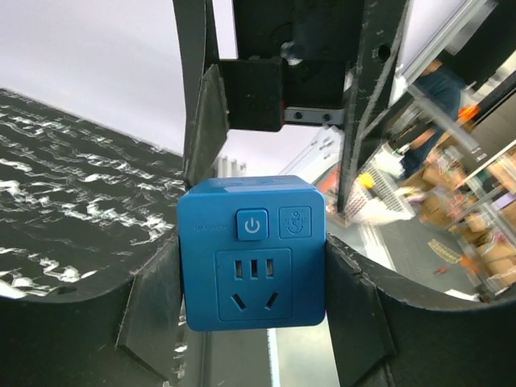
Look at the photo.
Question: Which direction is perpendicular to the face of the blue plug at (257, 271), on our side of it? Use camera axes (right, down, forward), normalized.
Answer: [0.02, 0.09, -1.00]

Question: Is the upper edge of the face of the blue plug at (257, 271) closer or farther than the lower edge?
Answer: Closer.

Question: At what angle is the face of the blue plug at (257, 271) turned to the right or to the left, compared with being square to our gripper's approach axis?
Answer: 2 degrees right.

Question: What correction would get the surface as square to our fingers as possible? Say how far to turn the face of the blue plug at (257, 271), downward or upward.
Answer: Turn it 44 degrees down.

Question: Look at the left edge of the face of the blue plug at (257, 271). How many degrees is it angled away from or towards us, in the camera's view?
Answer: 1 degree towards.

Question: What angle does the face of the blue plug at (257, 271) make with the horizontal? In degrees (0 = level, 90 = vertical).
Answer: 58 degrees.

